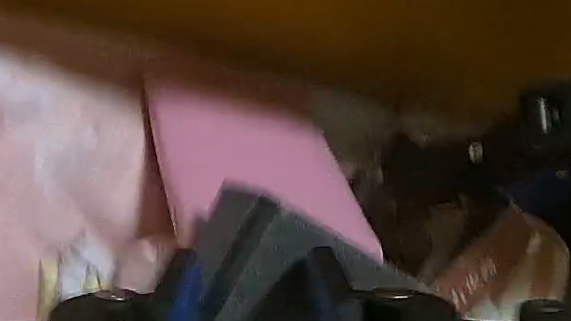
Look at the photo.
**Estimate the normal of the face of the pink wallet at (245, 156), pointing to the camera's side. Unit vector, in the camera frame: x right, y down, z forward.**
[0.44, -0.62, -0.64]

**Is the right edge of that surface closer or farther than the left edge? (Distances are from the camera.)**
Farther

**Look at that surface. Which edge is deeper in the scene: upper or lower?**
Upper

